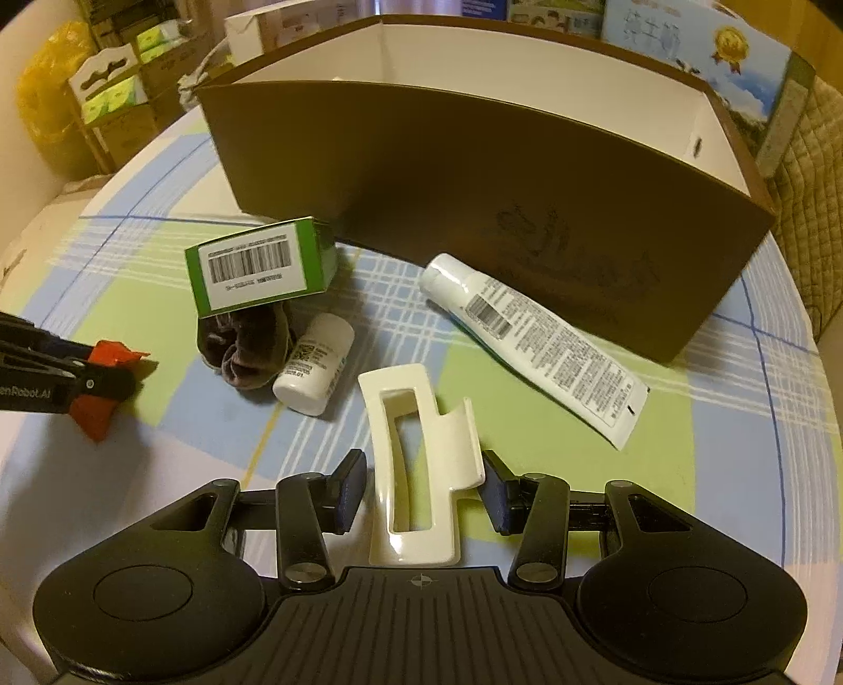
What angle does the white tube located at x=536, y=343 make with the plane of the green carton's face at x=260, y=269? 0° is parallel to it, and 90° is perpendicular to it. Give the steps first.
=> Ends: right x=641, y=424; left x=425, y=267
Axis, left to right (right, down, forward): [0.79, 0.57, -0.20]
Other normal: [0.16, 0.28, -0.95]
Result: 28°
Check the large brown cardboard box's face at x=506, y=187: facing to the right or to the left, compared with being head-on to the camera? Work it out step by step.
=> Normal (right, down, forward): [-0.46, 0.75, -0.48]
Result: left
